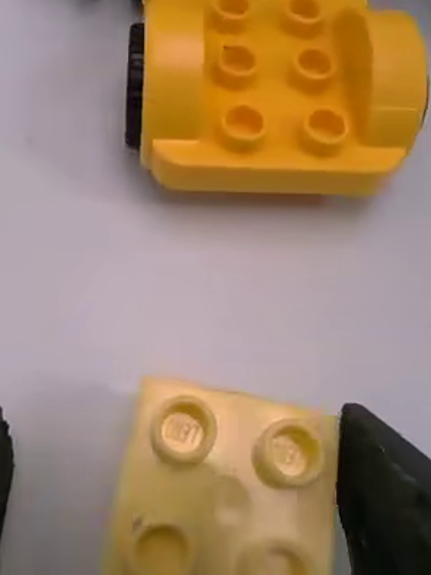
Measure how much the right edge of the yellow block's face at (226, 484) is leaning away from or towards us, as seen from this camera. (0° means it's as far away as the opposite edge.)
Away by 7 deg.
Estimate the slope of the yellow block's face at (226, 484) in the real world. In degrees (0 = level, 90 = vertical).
3 deg.
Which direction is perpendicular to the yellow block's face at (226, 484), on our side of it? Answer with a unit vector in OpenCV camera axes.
(0.11, -0.33, -0.94)
